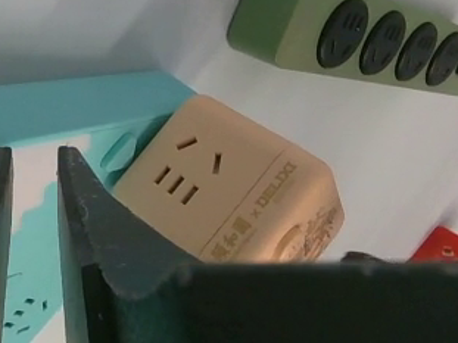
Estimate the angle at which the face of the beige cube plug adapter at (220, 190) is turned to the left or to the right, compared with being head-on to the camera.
18° left
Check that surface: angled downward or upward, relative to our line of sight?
Up
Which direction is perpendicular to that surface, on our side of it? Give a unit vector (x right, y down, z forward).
x=-0.28, y=-0.31, z=-0.91
